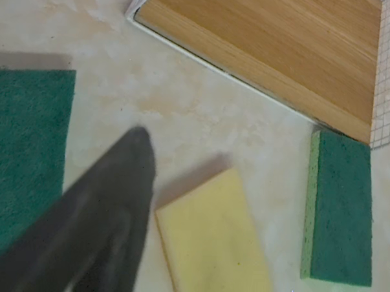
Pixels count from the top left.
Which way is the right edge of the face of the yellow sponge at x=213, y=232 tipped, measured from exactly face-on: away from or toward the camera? away
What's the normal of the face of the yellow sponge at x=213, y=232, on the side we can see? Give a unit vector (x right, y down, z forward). x=0.41, y=-0.15, z=-0.90
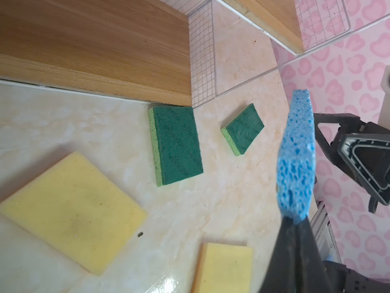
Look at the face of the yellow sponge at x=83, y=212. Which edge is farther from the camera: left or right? right
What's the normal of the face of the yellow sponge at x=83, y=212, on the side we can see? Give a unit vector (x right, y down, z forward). x=0.57, y=-0.17, z=-0.80
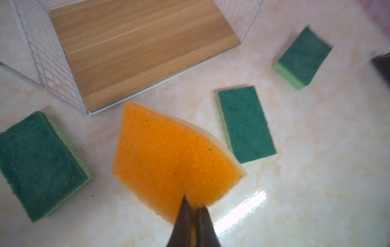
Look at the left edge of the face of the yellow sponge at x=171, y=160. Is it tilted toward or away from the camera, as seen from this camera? away
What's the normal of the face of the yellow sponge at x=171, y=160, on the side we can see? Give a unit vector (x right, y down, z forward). x=-0.41, y=-0.12, z=-0.90
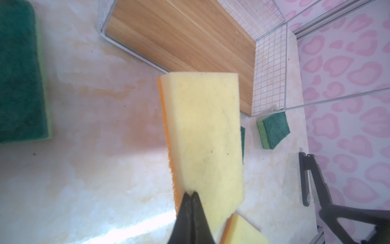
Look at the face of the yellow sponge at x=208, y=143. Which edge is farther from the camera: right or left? right
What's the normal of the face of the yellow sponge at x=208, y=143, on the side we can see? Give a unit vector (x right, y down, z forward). x=0.65, y=0.02, z=-0.76
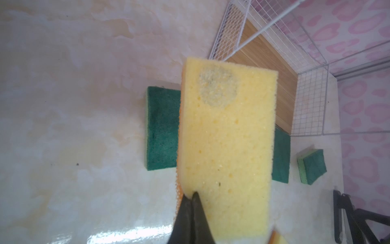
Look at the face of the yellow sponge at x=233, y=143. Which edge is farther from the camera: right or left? right
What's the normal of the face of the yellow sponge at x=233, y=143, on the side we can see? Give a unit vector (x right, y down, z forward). x=0.24, y=0.02, z=-0.97
